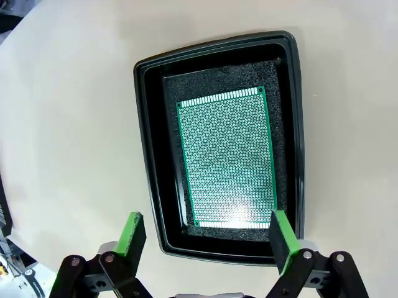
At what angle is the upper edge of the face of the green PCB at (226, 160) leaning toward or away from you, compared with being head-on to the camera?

toward me by 11°

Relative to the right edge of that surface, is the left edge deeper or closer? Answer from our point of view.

deeper

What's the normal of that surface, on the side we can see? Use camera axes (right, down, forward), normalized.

[-0.38, 0.14, -0.91]

